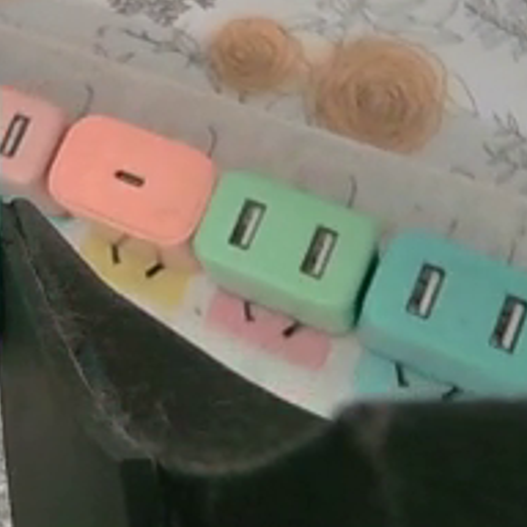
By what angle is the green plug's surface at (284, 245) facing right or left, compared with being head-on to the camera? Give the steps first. Normal (right, down, forward): x=-0.10, y=-0.19, z=-0.98
Result: Left by 5°
